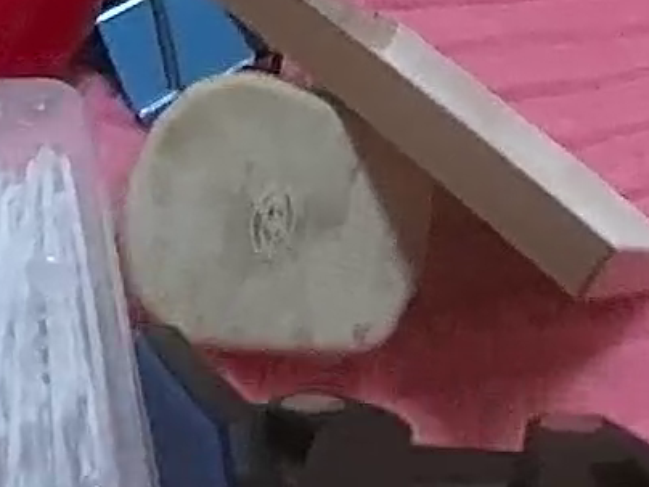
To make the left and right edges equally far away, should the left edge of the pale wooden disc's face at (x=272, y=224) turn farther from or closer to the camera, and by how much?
turn it 8° farther from the camera

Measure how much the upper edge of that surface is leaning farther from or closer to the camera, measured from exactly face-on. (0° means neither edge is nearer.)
1° closer

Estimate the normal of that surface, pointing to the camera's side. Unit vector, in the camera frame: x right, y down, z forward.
(0.19, 0.03, -0.98)

